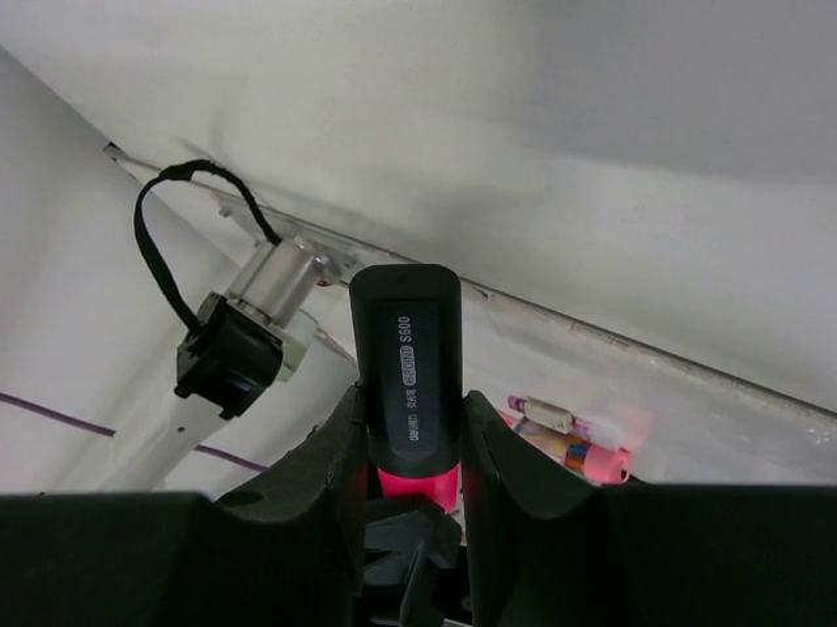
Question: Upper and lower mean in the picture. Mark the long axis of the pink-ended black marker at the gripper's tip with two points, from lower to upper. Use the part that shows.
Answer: x=418, y=511 and x=405, y=264

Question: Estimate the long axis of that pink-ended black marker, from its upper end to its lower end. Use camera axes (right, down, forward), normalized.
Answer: x=0.03, y=0.82, z=0.57

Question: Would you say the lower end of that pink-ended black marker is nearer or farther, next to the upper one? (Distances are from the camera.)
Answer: Farther.

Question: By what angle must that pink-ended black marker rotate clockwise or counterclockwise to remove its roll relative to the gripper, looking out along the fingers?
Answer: Turn it 1 deg clockwise.

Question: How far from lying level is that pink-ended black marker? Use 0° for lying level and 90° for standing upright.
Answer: 31 deg.

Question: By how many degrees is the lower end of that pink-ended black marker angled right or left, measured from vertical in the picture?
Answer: 3 deg right.

